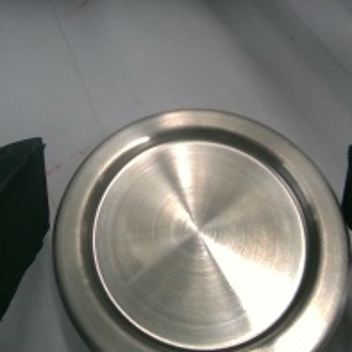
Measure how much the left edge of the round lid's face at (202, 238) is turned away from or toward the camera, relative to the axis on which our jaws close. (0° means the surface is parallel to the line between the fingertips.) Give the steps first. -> Normal (right, down, forward): x=-0.04, y=-0.41, z=-0.91
Line between the fingertips: x=1.00, y=0.00, z=0.05
Result: away by 5°
